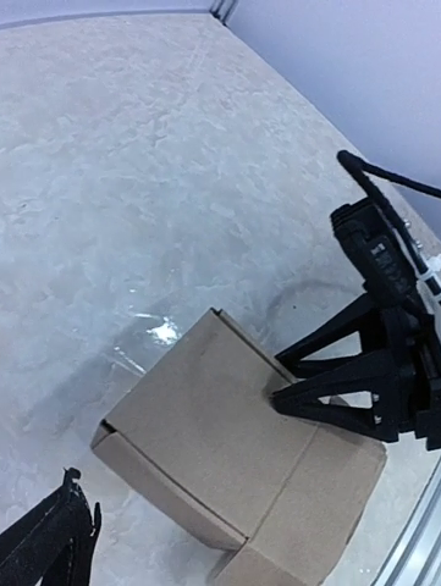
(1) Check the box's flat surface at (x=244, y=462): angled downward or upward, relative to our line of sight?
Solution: Up.
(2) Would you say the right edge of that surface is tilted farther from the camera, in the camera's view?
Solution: Yep.
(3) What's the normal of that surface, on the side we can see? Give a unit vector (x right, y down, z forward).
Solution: (0.36, -0.50, -0.79)
